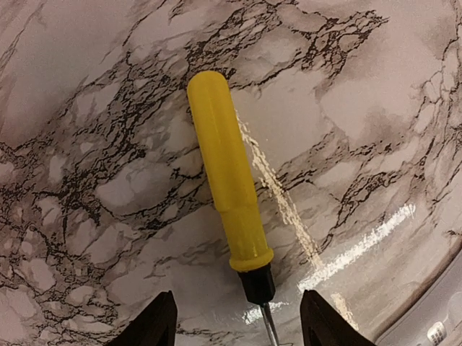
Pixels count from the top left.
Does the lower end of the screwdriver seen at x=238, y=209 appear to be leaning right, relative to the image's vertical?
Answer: Yes
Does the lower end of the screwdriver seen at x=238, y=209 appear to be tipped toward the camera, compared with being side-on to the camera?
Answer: No
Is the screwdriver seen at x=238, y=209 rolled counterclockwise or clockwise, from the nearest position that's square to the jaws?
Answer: Counterclockwise
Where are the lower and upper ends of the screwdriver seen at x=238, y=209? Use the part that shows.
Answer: x=277, y=345 and x=200, y=72
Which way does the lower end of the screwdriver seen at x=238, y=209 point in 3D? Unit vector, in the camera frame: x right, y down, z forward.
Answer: x=0.26, y=0.96, z=0.08
